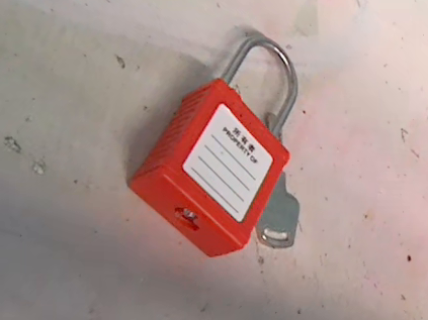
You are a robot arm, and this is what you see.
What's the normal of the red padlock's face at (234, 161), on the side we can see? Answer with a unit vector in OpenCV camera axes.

[0.59, -0.24, -0.77]

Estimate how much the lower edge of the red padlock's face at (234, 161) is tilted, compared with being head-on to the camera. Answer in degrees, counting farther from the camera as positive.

-18

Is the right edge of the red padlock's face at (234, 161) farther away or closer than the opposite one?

farther away

